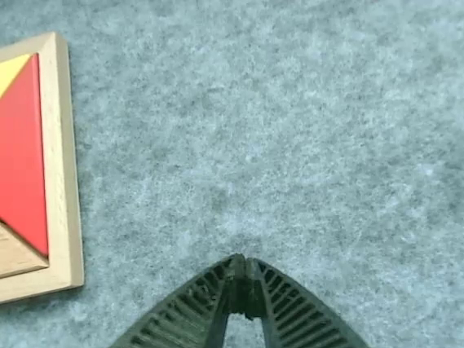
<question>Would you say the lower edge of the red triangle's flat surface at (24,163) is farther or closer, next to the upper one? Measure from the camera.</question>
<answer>Closer</answer>
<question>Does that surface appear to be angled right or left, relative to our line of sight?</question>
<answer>Left</answer>
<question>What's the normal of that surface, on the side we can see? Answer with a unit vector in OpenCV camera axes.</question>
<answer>(-0.26, -0.26, -0.93)</answer>
